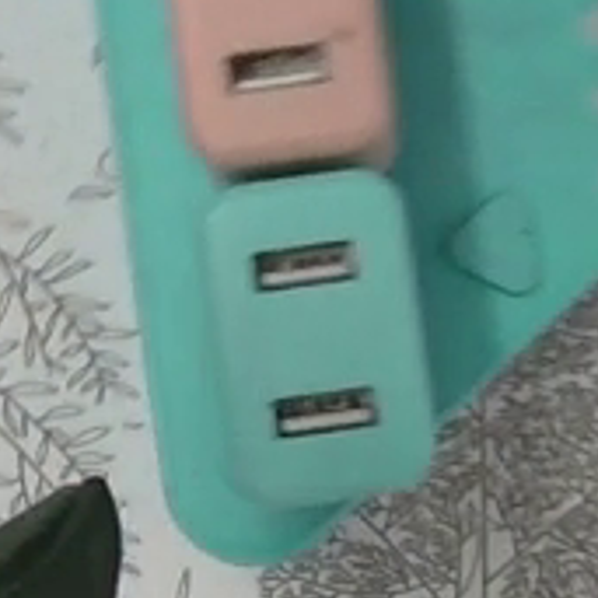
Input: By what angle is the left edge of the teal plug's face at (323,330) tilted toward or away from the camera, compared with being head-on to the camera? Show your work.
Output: Normal (right, down, forward): [-0.05, 0.06, -1.00]
Result: 2° away
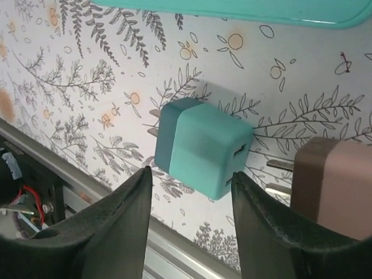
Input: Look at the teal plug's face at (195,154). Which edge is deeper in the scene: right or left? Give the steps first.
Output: Normal (right, down, forward): [-0.60, 0.28, -0.74]
Result: left
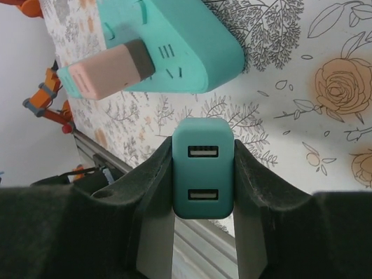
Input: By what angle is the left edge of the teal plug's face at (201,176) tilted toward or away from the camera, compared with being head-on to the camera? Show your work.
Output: Normal (right, down, forward): [-0.10, 0.10, -0.99]
Result: 3° away
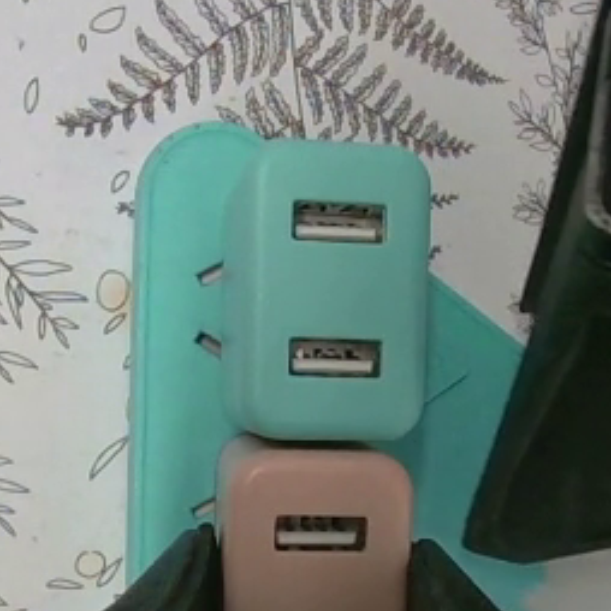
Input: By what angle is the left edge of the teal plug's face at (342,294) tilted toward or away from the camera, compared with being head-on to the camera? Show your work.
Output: Normal (right, down, forward): [0.08, -0.19, -0.98]
Result: 7° toward
